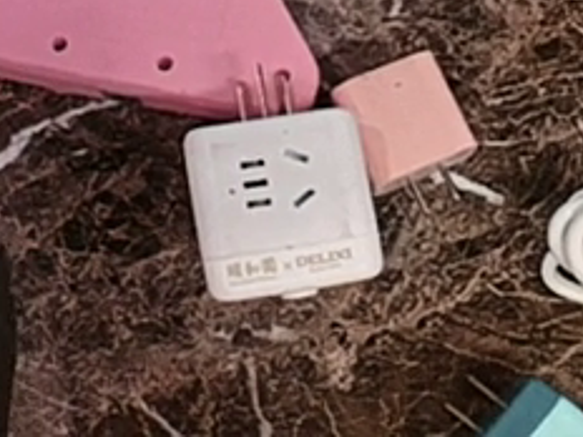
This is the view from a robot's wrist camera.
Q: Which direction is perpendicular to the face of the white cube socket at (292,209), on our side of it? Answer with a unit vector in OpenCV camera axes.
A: x=0.03, y=-0.01, z=-1.00
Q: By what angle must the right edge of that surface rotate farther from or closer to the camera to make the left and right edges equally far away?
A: turn it 2° closer to the camera
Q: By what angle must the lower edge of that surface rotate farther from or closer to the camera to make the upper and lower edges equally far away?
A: turn it 1° farther from the camera
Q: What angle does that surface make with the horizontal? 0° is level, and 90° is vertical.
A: 10°
